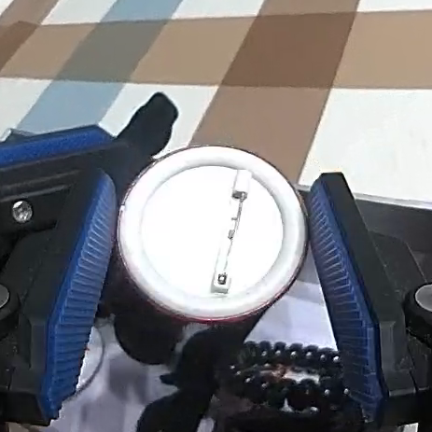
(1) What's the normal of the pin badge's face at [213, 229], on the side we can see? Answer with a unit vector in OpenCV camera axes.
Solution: (0.01, -0.43, -0.90)
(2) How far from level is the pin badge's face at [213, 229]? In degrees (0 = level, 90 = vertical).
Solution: 22 degrees.
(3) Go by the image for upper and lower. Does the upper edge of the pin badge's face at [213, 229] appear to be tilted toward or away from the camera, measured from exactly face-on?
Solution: Away.
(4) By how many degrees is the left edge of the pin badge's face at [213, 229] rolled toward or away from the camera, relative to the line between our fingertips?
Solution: 0 degrees.
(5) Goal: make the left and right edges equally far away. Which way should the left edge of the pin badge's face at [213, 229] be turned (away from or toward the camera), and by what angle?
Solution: Turn it away from the camera by 1 degree.
